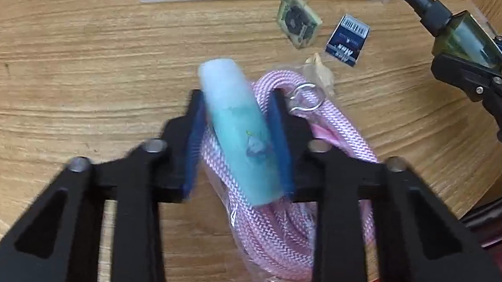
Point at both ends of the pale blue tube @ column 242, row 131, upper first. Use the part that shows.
column 213, row 59 and column 273, row 202
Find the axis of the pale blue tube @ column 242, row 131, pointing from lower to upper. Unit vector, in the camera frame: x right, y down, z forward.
[-0.38, -0.90, 0.24]
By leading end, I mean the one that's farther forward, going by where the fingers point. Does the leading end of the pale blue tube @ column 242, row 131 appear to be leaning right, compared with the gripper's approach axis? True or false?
false
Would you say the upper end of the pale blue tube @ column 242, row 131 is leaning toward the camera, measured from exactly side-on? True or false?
false
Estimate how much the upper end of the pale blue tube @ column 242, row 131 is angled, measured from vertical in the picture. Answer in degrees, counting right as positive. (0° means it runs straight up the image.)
-23
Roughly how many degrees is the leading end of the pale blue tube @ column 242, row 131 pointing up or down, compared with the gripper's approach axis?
35° up
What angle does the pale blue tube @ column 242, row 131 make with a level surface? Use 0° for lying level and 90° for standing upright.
1°
